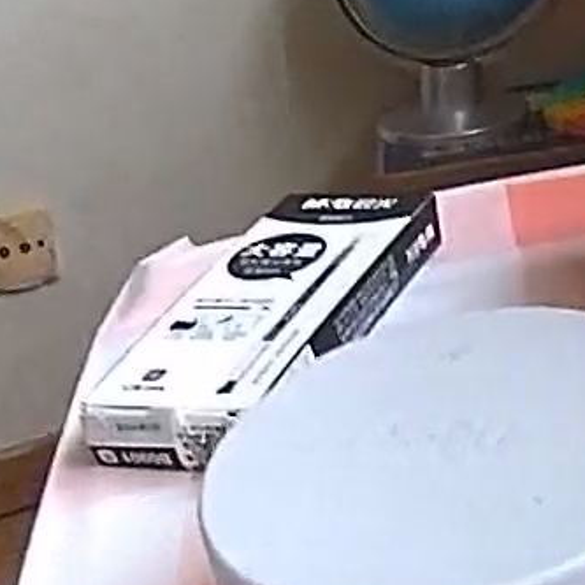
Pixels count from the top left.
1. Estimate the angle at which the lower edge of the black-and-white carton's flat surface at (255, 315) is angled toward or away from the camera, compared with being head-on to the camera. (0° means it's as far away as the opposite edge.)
toward the camera by 64°
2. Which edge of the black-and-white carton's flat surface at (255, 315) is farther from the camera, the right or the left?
the left edge
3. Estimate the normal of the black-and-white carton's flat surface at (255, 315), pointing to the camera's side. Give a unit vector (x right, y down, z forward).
(-0.17, -0.89, -0.42)
